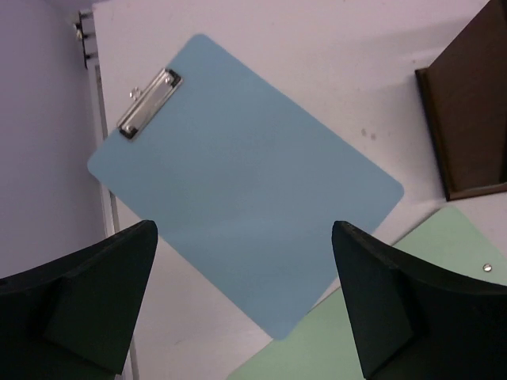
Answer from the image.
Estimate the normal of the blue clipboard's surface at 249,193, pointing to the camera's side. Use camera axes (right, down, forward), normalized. (-0.11, -0.10, -0.99)
